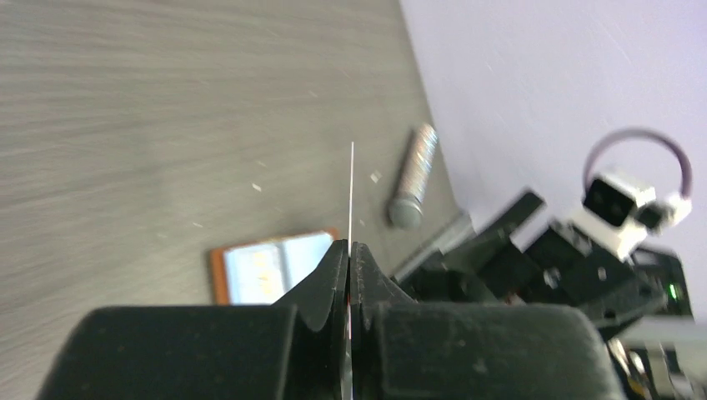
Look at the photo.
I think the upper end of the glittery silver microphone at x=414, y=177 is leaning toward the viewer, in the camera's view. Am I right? no
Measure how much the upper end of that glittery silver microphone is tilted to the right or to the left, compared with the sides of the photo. to the right by 15°
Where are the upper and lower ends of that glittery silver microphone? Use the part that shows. x=428, y=124 and x=400, y=227
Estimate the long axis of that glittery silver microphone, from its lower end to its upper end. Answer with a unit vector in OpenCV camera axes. x=0.29, y=-0.71, z=0.64
